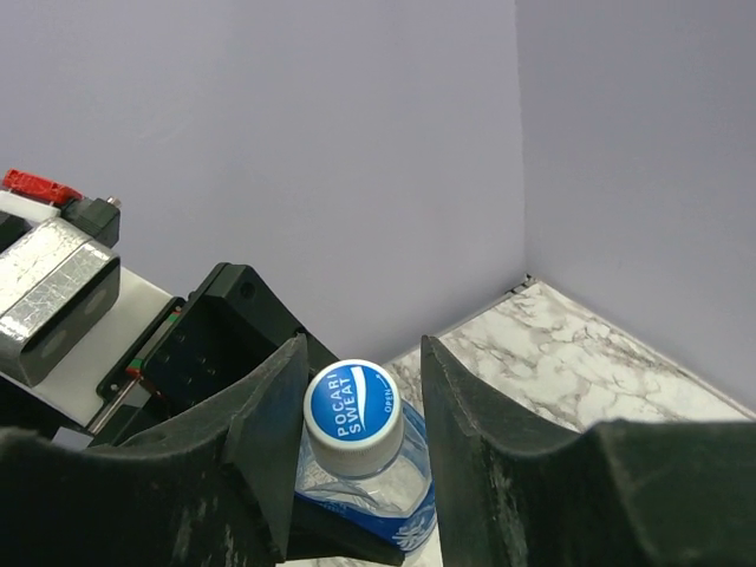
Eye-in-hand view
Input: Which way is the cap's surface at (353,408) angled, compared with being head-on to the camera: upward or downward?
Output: upward
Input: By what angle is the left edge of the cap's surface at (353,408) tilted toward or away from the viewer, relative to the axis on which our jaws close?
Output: 2 degrees toward the viewer
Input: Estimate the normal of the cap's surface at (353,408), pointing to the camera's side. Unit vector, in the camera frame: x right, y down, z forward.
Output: x=0.01, y=-0.62, z=-0.78
